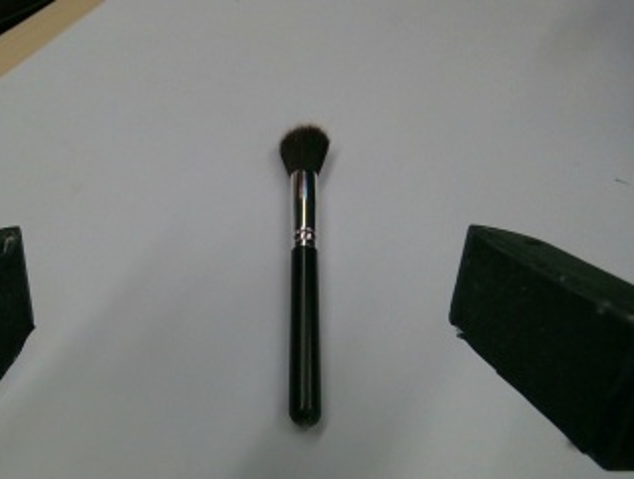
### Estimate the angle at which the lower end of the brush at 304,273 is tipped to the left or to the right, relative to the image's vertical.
0°

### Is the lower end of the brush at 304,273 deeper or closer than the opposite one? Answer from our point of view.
Closer

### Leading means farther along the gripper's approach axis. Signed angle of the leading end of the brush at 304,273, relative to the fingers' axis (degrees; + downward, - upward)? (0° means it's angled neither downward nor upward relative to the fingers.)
-39

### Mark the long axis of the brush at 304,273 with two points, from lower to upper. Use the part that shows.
304,426 and 303,126

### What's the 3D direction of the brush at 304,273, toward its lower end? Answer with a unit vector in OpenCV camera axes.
[0.02, 0.83, -0.56]

